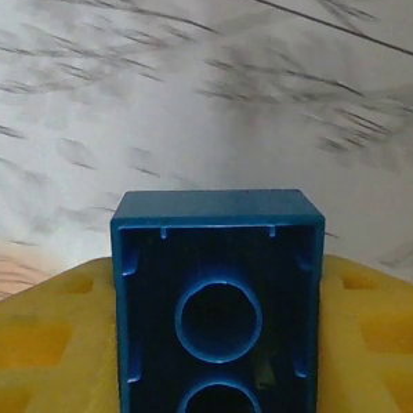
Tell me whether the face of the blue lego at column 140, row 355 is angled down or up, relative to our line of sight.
down

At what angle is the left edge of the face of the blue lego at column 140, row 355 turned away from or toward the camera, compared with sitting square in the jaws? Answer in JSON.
{"direction": "toward", "degrees": 2}

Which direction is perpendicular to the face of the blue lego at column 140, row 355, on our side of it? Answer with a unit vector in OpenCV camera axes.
x=0.03, y=0.15, z=-0.99

